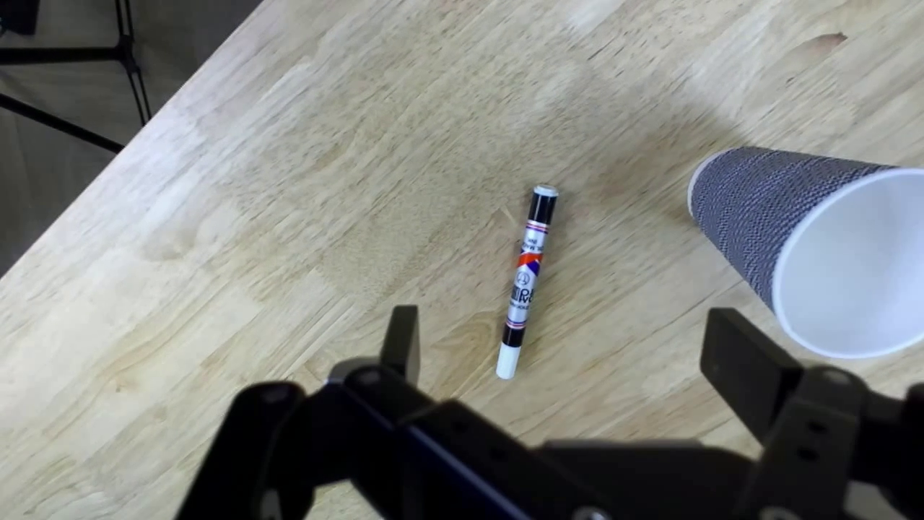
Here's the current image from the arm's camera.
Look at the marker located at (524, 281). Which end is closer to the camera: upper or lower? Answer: The upper end.
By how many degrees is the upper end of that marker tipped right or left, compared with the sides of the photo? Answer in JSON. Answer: {"direction": "right", "degrees": 12}
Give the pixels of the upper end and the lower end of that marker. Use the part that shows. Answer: (546, 185) and (503, 378)
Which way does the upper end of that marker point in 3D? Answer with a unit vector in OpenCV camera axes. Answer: x=0.15, y=-0.91, z=-0.37
